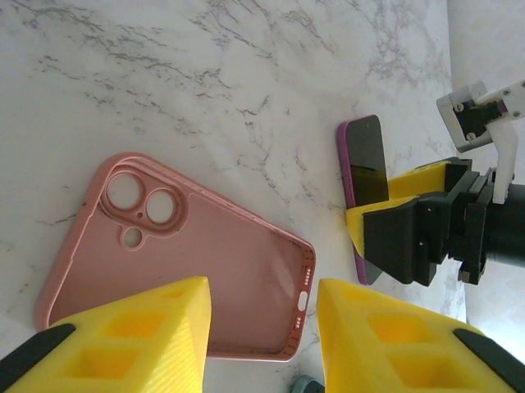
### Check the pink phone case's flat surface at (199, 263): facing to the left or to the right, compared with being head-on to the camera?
right

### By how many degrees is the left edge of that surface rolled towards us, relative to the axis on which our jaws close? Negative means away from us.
49

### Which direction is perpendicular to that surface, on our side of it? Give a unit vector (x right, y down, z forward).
x=0.74, y=-0.02, z=-0.67

